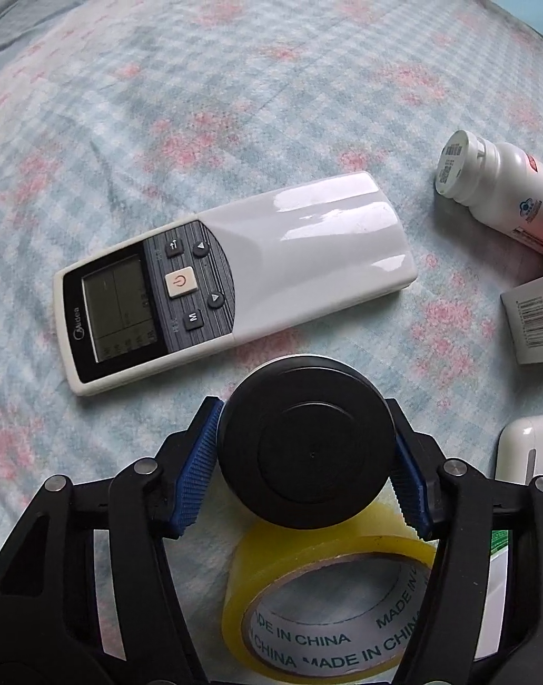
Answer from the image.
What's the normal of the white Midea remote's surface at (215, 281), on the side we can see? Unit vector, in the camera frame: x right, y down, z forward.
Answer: (0.00, -0.09, -1.00)
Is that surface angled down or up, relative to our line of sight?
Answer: Up
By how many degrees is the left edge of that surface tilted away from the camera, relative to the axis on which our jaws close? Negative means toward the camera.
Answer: -5
